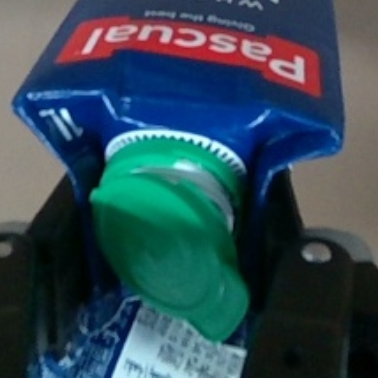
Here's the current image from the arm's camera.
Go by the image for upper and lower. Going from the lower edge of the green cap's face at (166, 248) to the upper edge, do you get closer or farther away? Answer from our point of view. Closer.
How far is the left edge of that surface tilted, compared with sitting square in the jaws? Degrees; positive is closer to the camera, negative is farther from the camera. -21
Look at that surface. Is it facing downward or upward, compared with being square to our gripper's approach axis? Downward.
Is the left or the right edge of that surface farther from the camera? The left edge.
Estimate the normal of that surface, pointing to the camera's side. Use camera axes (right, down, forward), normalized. (-0.40, 0.50, -0.77)
